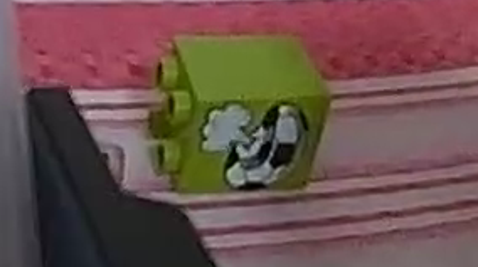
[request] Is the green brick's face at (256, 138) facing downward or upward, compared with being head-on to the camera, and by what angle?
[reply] down by 37 degrees
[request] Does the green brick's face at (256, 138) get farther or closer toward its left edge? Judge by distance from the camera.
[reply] closer
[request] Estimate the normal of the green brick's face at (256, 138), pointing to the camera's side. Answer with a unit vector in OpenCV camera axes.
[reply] (0.27, 0.57, -0.78)
